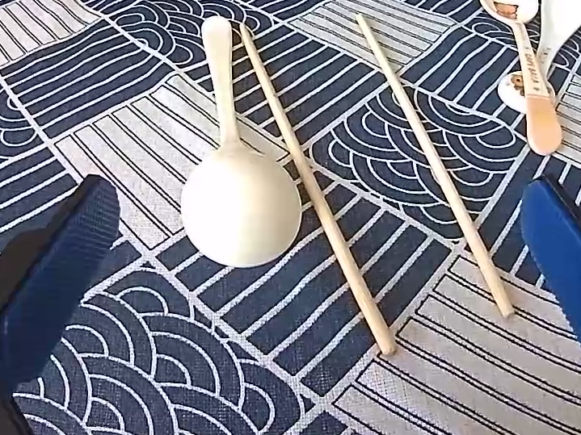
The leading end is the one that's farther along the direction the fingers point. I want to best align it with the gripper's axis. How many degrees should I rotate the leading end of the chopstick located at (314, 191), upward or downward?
turn it down by 17 degrees
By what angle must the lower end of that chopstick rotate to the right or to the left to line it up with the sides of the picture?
turn it left by 25 degrees
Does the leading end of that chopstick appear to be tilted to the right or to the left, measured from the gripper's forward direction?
left
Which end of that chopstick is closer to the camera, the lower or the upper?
lower
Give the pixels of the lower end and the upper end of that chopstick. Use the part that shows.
(392, 353) and (240, 24)
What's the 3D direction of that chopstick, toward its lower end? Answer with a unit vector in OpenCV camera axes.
[0.29, 0.76, -0.58]
